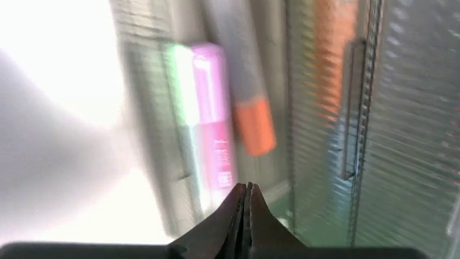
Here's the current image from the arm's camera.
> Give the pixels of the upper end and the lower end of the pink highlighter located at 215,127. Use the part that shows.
207,43 and 224,208
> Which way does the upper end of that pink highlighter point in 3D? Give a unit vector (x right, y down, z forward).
(-0.07, -0.91, -0.41)
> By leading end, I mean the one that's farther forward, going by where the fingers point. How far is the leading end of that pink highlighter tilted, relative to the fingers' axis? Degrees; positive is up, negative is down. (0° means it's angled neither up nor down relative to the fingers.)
69
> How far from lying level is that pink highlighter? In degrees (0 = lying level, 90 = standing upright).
1°
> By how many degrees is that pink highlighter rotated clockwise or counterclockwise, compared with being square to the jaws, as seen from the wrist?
2° counterclockwise
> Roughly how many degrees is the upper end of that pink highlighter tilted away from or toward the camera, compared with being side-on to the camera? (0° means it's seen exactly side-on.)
26° toward the camera
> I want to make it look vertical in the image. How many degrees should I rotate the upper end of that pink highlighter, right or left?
turn it 6° right
